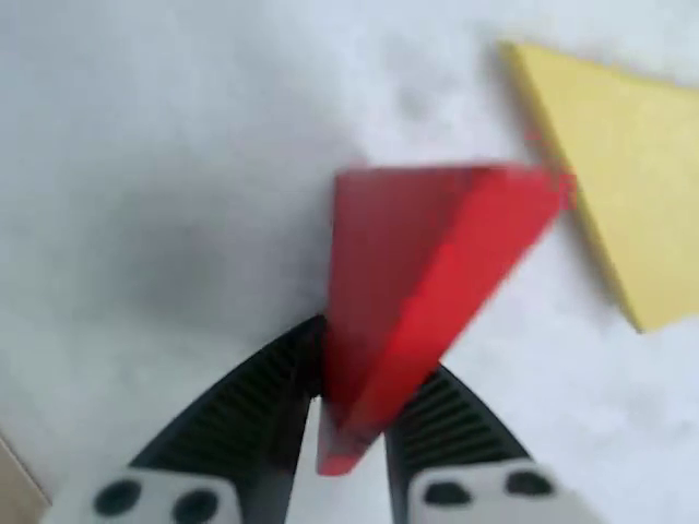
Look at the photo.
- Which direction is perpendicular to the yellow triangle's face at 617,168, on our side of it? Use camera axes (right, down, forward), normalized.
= x=-0.02, y=0.42, z=-0.91
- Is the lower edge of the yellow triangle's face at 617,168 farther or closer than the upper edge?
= Farther.
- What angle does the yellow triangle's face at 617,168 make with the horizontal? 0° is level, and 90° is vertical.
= 7°.
